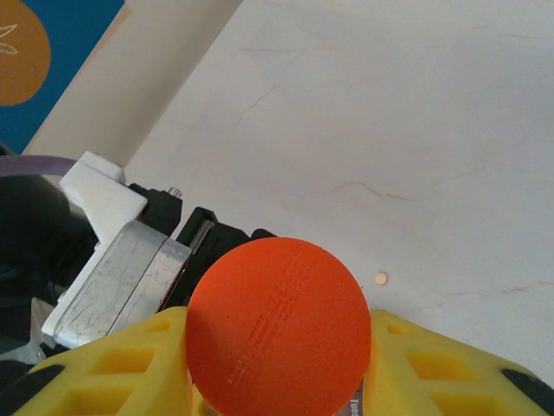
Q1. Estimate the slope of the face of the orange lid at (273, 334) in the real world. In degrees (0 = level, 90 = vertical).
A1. 29°

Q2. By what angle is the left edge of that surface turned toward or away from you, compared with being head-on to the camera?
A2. 0°

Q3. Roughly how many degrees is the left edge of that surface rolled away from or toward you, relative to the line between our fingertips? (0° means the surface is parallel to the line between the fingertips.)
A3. 0°

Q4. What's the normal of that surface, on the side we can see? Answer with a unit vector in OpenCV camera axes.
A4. (0.01, -0.33, -0.94)

